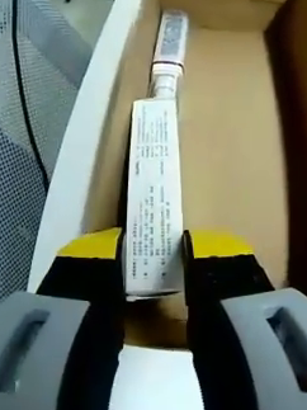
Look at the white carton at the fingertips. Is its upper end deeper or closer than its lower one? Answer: Deeper
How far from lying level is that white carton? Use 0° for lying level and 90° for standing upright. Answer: 14°
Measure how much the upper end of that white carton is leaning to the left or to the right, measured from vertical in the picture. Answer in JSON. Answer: {"direction": "right", "degrees": 1}
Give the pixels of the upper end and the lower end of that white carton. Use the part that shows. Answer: (156, 99) and (152, 299)
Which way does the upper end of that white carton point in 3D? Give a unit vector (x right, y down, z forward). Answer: (0.02, -0.89, 0.45)
